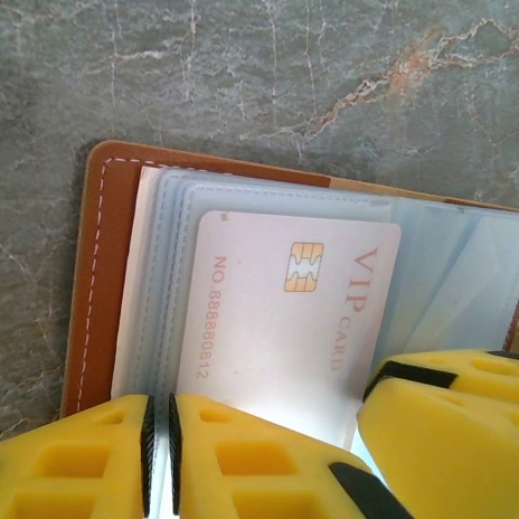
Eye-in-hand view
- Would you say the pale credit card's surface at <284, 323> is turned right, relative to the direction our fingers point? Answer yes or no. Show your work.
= Normal (right, down, forward): x=0.56, y=0.26, z=-0.79
Fingers: x=-0.19, y=-0.45, z=0.87
Result: yes
